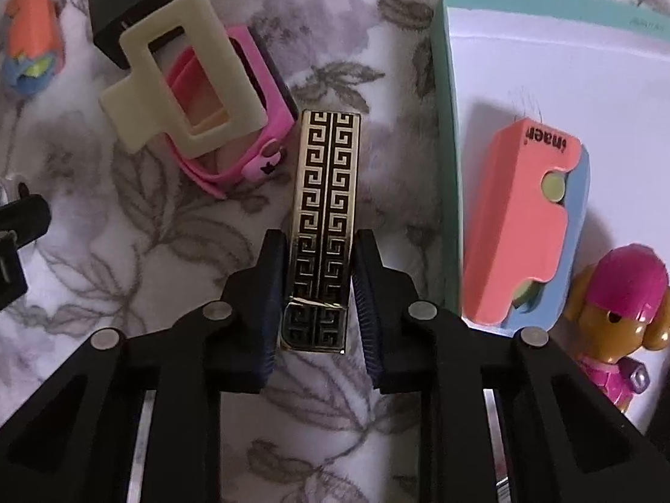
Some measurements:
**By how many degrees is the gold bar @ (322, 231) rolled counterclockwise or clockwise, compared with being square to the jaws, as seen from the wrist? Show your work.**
Ends: upper (331, 111); lower (311, 351)
Axis, lower to upper (right, down, forward): [0.08, -1.00, 0.06]
Fingers: [-0.05, -0.52, 0.85]
Result: Clockwise by 6 degrees.

